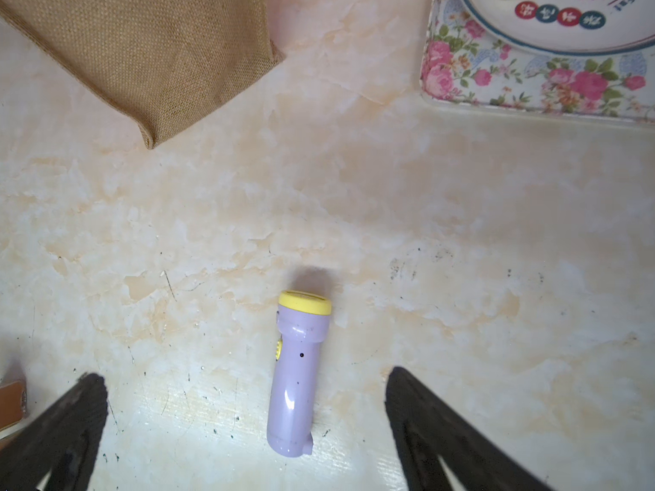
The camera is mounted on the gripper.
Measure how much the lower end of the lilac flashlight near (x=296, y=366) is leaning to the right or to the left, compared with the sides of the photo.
left by 6 degrees
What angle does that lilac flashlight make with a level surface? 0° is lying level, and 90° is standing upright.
6 degrees
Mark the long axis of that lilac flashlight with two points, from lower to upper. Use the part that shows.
(x=287, y=456) and (x=304, y=292)
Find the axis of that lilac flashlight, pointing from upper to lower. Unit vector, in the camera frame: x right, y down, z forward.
x=-0.11, y=0.99, z=-0.02
